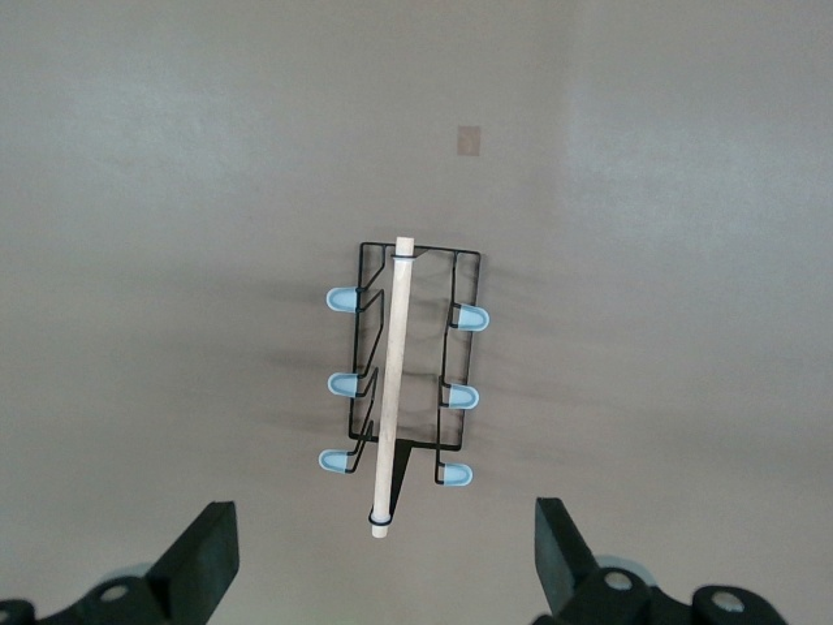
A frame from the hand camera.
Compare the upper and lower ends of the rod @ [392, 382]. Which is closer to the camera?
the upper end
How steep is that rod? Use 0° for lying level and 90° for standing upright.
3°
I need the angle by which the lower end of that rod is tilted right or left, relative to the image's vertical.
left by 5°
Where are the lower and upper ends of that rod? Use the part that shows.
[378, 537] and [405, 237]
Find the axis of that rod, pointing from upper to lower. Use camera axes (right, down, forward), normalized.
[-0.09, 0.99, 0.12]
